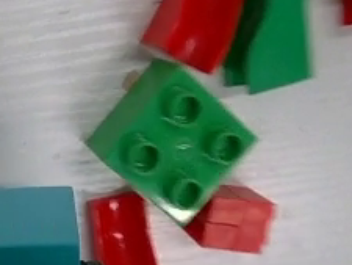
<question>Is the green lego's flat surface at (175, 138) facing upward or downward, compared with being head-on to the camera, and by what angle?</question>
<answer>down by 12°</answer>
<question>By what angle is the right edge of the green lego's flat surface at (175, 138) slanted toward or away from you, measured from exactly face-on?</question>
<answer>away by 21°</answer>
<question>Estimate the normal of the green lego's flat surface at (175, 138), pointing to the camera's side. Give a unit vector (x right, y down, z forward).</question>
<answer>x=0.35, y=0.18, z=-0.92</answer>
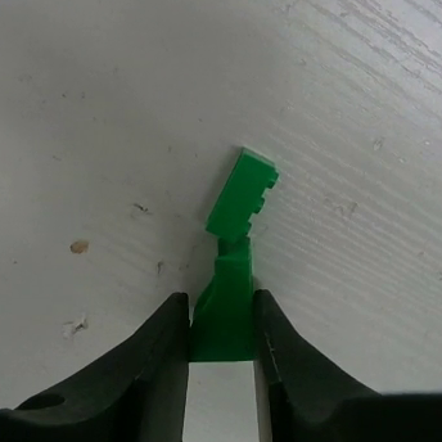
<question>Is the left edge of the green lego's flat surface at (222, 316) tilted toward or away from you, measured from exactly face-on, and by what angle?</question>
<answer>away by 2°</answer>
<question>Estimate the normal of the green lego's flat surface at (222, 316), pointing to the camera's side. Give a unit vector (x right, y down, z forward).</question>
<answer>x=-0.05, y=0.09, z=-0.99</answer>
